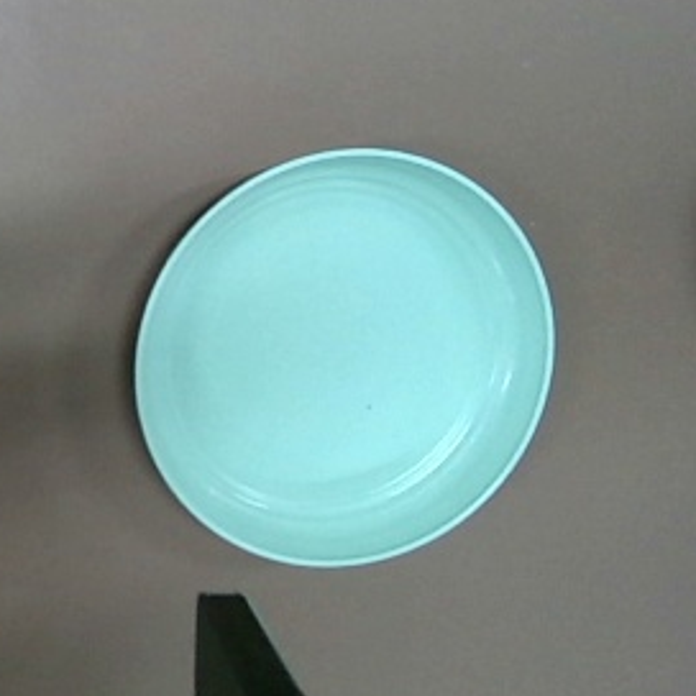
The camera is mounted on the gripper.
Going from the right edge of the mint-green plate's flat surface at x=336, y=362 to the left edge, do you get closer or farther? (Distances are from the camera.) closer
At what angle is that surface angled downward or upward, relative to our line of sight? 17° downward
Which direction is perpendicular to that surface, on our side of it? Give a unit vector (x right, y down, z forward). (0.40, 0.25, -0.88)
